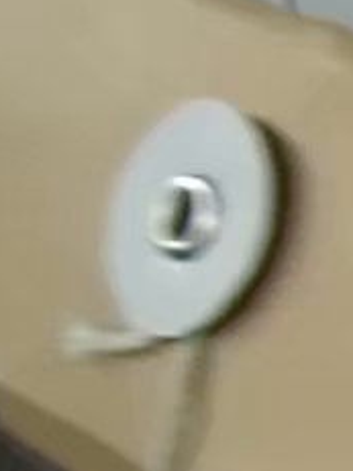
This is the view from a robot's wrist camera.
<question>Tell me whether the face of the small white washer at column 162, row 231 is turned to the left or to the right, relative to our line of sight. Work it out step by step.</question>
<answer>Normal (right, down, forward): [-0.83, -0.31, -0.47]
Result: Left</answer>
